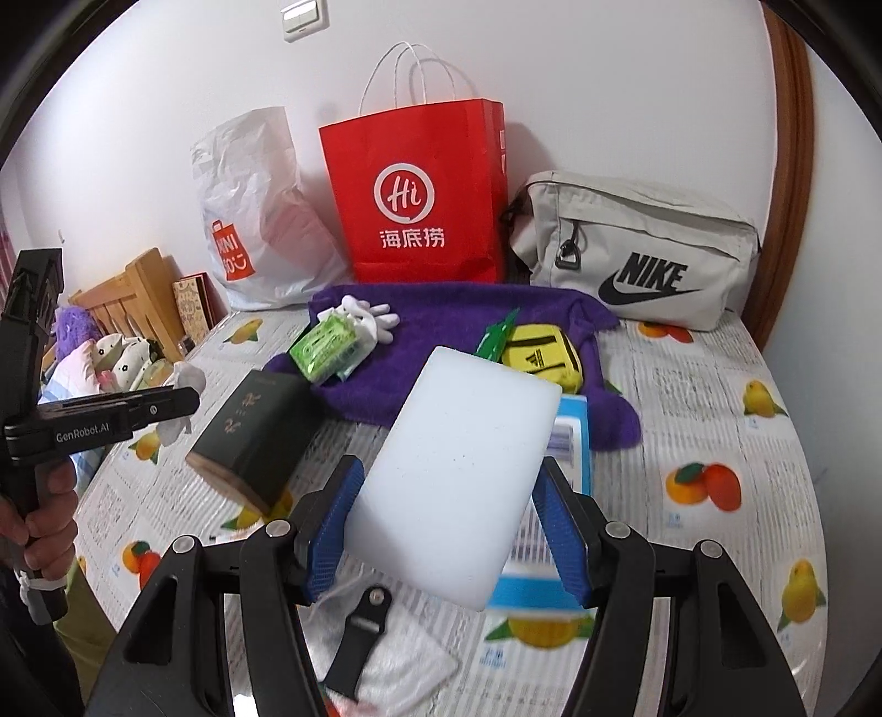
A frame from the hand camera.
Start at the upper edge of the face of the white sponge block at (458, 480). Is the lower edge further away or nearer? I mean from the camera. nearer
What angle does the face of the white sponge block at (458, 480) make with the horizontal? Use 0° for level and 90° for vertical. 14 degrees
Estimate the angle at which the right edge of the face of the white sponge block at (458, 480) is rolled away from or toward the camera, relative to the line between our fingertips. toward by 5 degrees
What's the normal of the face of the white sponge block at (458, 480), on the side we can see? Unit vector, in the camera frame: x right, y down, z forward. x=-0.10, y=-0.58, z=-0.81
